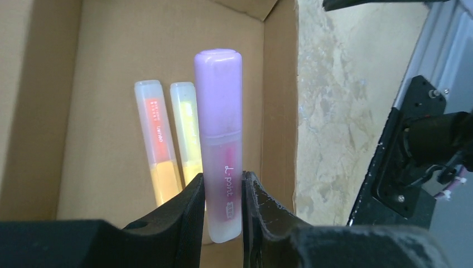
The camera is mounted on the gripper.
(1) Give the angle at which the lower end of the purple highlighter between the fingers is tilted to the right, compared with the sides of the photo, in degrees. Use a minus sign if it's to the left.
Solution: 2
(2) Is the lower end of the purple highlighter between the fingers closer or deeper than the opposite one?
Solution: deeper
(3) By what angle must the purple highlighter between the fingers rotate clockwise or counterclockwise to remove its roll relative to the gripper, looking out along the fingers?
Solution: turn it 1° CW
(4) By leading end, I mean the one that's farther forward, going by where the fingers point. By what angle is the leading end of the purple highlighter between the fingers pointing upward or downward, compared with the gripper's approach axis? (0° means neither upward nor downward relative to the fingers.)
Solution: 63° up
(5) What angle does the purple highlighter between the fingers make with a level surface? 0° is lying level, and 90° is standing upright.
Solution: 26°
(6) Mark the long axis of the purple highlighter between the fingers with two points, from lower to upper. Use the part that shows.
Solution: (x=224, y=242) and (x=217, y=49)
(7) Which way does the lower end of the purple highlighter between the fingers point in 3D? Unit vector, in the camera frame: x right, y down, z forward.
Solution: x=0.01, y=0.94, z=0.35
